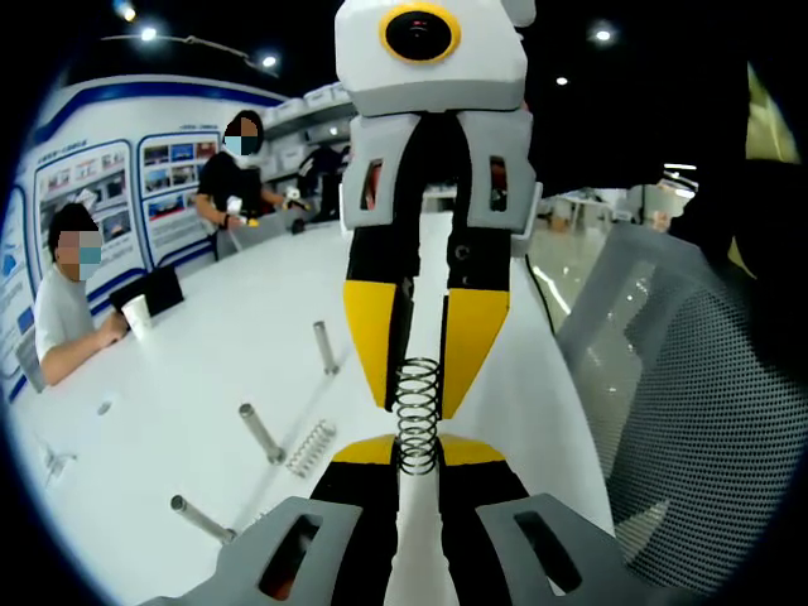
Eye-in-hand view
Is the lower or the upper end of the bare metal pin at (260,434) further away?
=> Lower.
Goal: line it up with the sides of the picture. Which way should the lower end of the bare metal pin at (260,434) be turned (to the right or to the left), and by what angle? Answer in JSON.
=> {"turn": "left", "degrees": 34}
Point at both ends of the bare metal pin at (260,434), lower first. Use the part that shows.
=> (281,462) and (242,405)
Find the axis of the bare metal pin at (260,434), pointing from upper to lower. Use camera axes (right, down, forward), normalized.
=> [0.07, 0.90, 0.44]
